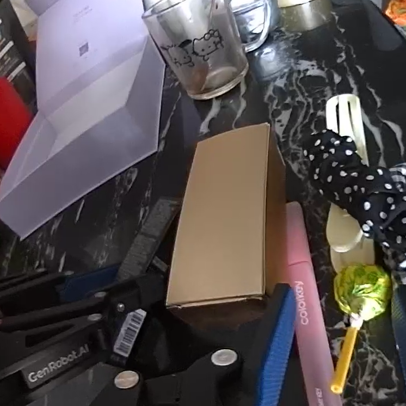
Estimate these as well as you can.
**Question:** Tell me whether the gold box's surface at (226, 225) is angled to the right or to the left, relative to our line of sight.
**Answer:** Left

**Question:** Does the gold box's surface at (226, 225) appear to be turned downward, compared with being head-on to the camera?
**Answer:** No

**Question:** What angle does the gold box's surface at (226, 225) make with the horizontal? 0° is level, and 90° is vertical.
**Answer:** 1°

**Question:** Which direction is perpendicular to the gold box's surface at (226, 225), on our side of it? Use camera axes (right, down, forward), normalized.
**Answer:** [-0.47, -0.60, -0.65]

